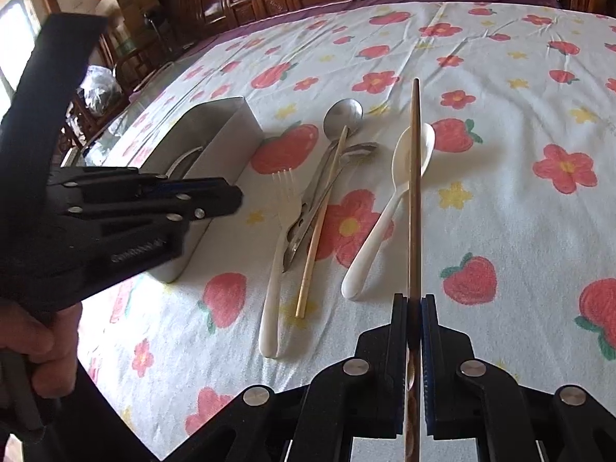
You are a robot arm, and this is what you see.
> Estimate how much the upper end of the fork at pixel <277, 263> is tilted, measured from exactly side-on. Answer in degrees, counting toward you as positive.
-31
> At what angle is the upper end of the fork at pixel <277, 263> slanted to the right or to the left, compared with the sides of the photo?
9° to the right.
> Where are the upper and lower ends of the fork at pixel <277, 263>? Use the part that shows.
<295, 171> and <266, 357>
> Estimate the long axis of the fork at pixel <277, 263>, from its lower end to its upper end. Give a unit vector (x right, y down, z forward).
x=0.11, y=-0.81, z=0.57
